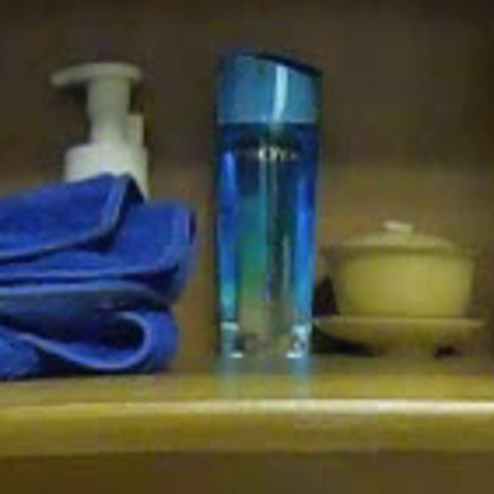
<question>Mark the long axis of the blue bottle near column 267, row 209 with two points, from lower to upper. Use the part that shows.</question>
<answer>column 267, row 369 and column 268, row 50</answer>
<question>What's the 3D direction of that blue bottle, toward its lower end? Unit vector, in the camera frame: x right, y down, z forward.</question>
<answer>x=0.01, y=1.00, z=0.02</answer>
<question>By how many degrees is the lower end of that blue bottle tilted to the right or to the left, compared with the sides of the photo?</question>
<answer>0 degrees</answer>
